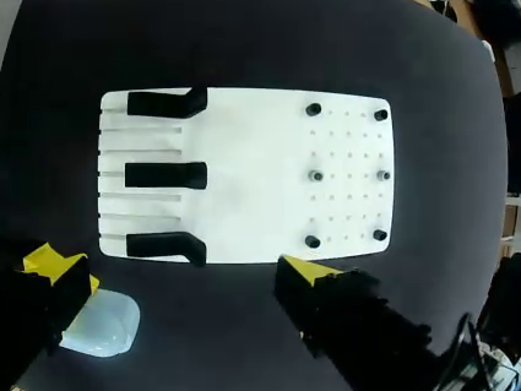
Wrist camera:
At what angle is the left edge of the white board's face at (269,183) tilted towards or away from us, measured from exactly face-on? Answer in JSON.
{"direction": "towards", "degrees": 12}
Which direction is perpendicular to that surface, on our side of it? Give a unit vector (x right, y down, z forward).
(0.18, 0.08, -0.98)
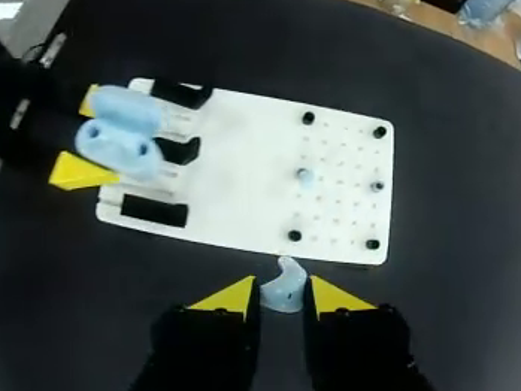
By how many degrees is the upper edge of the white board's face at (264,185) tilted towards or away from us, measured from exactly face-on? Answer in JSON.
{"direction": "away", "degrees": 11}
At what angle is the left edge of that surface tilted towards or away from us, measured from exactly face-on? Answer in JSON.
{"direction": "towards", "degrees": 5}
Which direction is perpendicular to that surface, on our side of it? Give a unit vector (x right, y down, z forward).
(0.07, -0.16, -0.99)
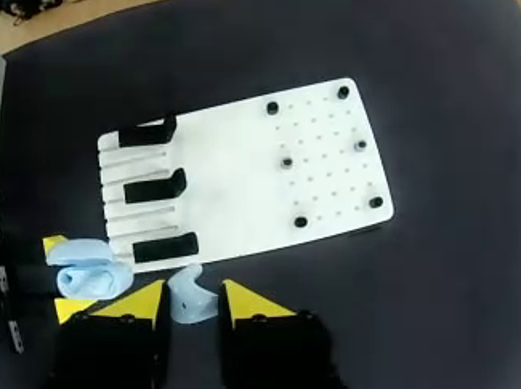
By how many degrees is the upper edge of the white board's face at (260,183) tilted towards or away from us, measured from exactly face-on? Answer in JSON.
{"direction": "away", "degrees": 11}
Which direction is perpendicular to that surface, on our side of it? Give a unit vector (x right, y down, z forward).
(-0.01, -0.15, -0.99)
